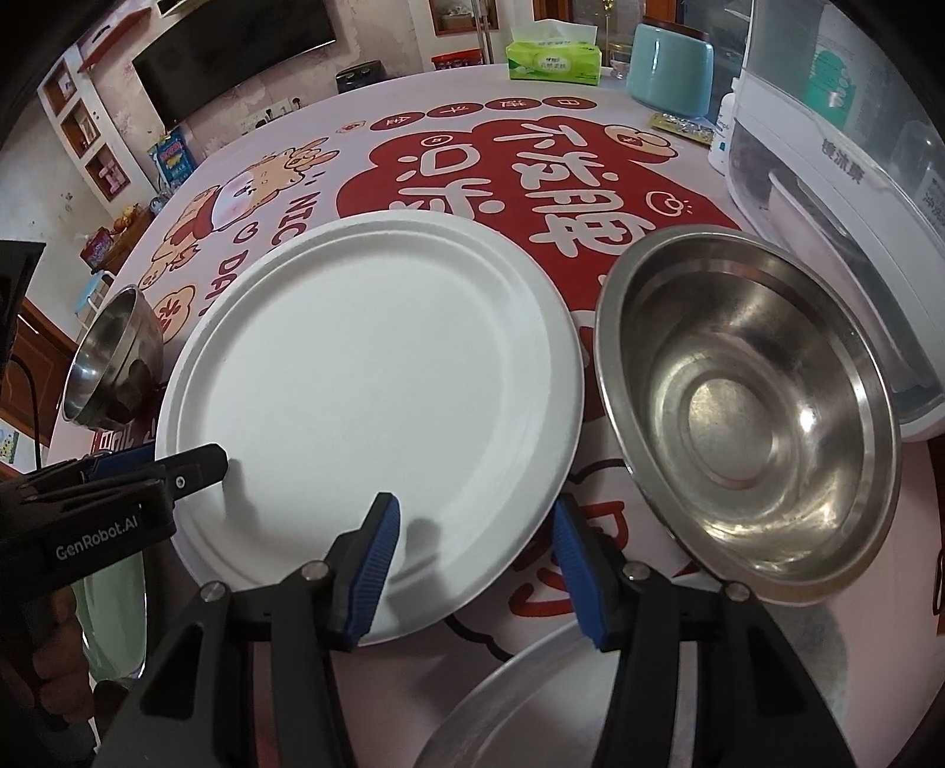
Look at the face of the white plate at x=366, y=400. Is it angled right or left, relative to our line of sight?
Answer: left
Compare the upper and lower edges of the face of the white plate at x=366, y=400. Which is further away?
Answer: the upper edge
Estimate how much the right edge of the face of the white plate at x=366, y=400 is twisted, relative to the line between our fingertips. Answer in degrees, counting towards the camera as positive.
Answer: 7
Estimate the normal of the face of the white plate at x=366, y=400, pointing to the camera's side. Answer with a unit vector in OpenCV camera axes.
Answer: [-0.12, -0.45, -0.88]
